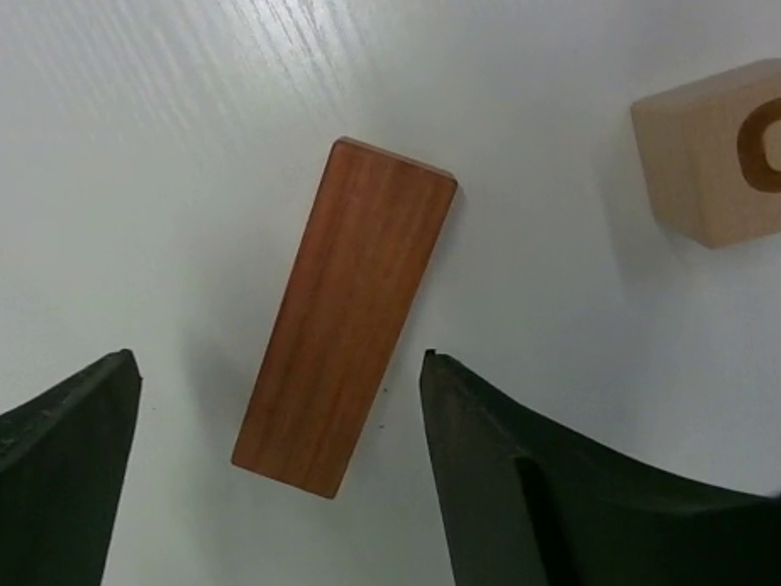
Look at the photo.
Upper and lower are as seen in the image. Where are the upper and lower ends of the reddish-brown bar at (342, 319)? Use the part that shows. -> (402, 157) and (281, 482)
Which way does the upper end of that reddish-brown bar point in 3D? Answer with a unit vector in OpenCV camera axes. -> [0.35, -0.90, -0.28]
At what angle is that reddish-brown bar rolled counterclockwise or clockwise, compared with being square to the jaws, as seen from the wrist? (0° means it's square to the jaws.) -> clockwise by 21 degrees
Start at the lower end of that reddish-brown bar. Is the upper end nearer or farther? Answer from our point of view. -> nearer
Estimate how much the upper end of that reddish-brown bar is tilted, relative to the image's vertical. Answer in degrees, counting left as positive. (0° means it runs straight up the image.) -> -20
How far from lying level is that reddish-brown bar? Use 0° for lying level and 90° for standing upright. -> 0 degrees
